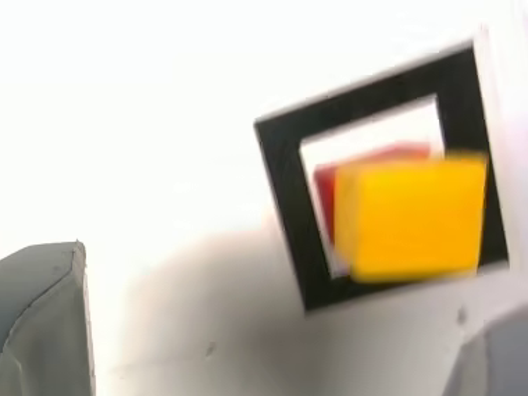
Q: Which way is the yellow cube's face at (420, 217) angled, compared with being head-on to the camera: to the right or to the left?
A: To the right
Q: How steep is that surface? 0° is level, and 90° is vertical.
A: 3°
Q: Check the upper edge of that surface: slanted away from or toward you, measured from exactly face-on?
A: Toward me
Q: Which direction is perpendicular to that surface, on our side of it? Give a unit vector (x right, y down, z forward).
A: (0.11, 0.18, -0.98)
